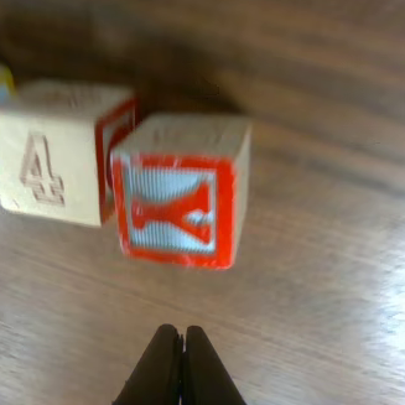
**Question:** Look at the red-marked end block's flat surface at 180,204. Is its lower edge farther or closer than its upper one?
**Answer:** farther

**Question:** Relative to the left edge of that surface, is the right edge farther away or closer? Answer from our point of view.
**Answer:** closer

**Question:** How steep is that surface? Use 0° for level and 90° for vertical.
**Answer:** 3°

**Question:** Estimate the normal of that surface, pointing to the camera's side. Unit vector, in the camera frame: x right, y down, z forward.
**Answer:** (-0.15, 0.44, -0.89)

